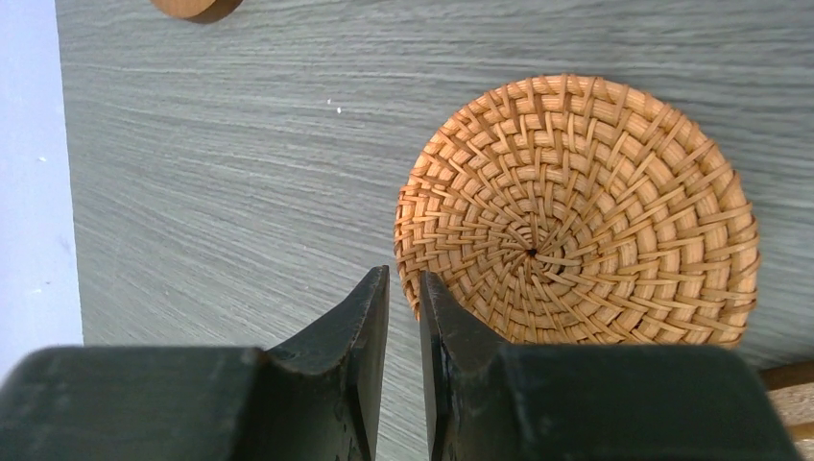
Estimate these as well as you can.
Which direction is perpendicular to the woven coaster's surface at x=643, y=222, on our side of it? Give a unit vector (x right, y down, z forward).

x=-0.61, y=0.16, z=-0.77

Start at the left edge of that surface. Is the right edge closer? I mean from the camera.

Yes.

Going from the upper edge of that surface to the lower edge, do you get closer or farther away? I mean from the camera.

Farther away.

